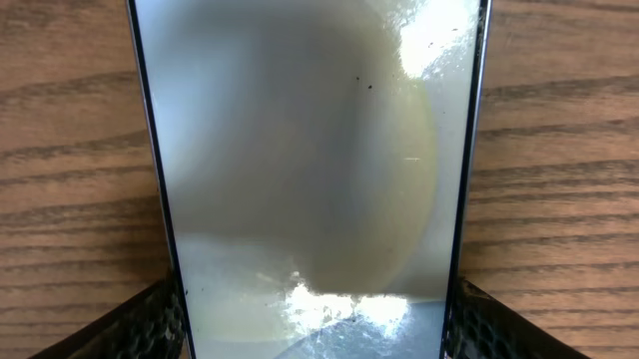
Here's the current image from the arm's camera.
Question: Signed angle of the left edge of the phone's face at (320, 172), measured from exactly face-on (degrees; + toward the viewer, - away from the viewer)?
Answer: -1

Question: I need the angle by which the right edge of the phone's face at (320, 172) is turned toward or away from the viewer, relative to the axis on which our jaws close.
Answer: Toward by 1°.

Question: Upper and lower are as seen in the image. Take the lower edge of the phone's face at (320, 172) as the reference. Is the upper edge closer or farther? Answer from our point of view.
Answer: Closer.

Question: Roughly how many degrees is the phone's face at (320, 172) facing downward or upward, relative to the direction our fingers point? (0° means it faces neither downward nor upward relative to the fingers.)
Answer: Up by 9°.

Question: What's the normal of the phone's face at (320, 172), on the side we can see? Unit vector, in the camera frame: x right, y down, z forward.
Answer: (-0.02, 0.29, -0.96)

